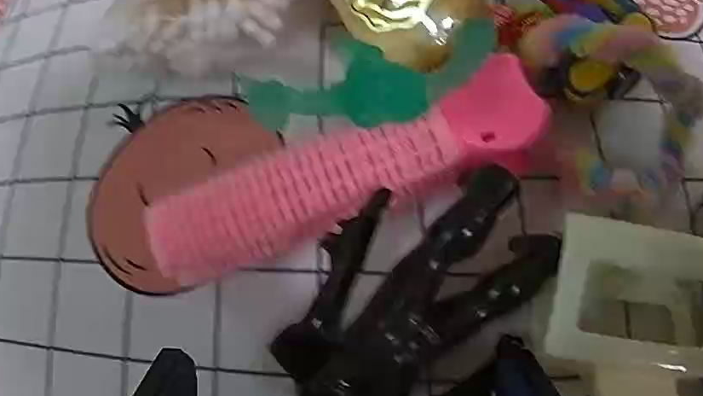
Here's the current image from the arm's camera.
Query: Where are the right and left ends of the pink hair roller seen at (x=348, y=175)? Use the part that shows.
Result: (x=544, y=98) and (x=154, y=257)
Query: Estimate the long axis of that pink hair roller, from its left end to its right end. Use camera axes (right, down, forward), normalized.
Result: [0.93, -0.38, 0.00]
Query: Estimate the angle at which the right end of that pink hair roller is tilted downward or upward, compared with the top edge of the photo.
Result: up by 22°
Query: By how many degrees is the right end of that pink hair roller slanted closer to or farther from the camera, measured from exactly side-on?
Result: farther by 1°
